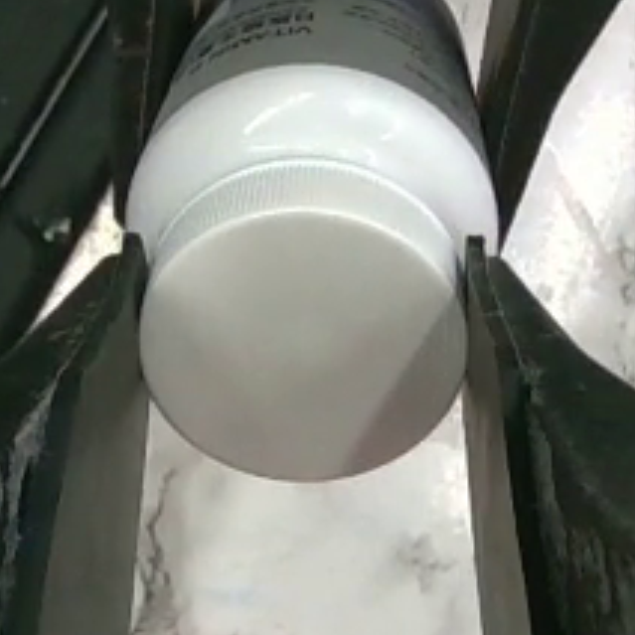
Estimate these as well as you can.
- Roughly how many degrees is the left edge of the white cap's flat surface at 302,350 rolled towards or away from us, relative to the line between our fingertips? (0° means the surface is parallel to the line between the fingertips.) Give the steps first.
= Normal (right, down, forward): x=0.03, y=0.49, z=-0.87
Line between the fingertips: x=1.00, y=-0.01, z=-0.04
Result: Towards us by 3 deg.
